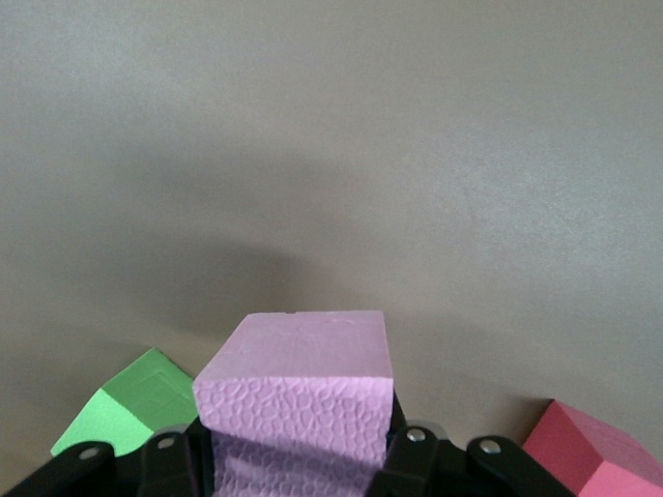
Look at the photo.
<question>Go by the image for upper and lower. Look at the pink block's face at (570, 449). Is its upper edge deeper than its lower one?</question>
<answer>yes</answer>
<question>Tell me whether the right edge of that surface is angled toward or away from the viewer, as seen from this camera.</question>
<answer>toward the viewer</answer>
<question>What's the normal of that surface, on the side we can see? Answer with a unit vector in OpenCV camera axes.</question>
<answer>[-0.88, -0.47, -0.02]</answer>
